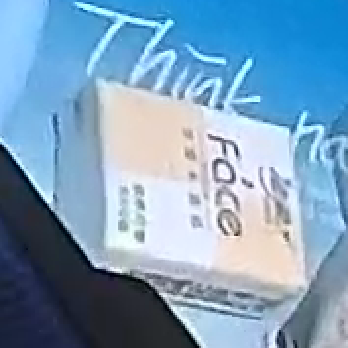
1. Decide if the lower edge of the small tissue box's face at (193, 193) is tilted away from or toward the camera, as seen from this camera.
toward
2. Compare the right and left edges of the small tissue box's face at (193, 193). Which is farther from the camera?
right
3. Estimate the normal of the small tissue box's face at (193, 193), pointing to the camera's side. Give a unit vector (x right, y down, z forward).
(0.56, -0.47, -0.68)
